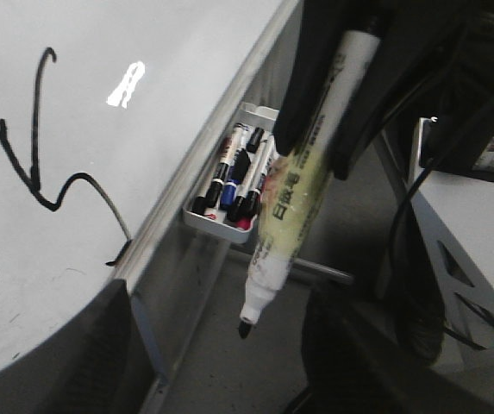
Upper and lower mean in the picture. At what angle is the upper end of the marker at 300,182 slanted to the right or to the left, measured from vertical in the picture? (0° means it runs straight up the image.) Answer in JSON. {"direction": "right", "degrees": 21}
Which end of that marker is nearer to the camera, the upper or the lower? Upper
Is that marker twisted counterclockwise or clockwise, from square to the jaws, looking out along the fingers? CW
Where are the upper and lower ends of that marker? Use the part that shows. 360,30 and 245,323
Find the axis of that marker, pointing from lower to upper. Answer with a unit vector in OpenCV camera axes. x=0.31, y=-0.88, z=-0.37
